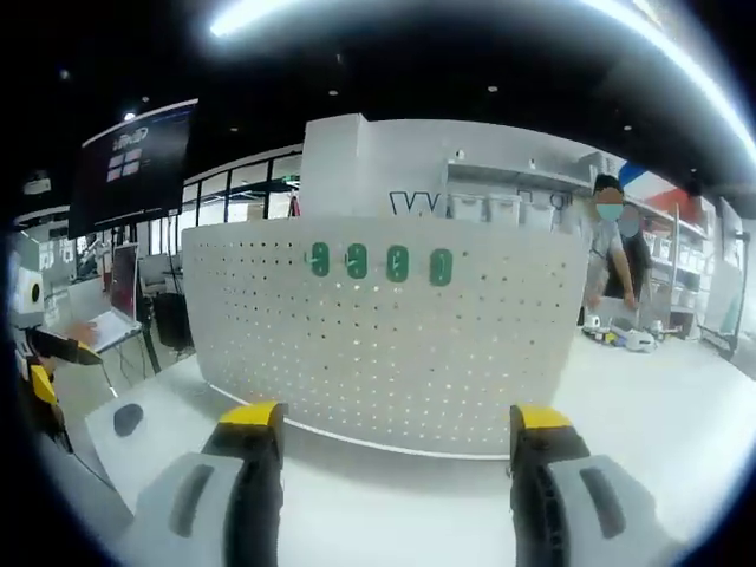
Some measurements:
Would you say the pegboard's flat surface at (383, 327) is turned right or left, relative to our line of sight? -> Left
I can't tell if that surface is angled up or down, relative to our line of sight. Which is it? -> Down
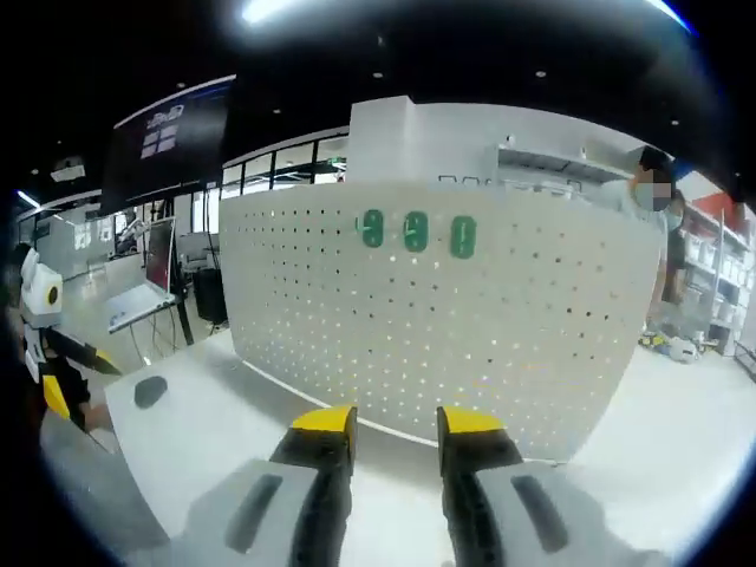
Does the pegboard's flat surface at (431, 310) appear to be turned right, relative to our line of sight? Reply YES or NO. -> NO
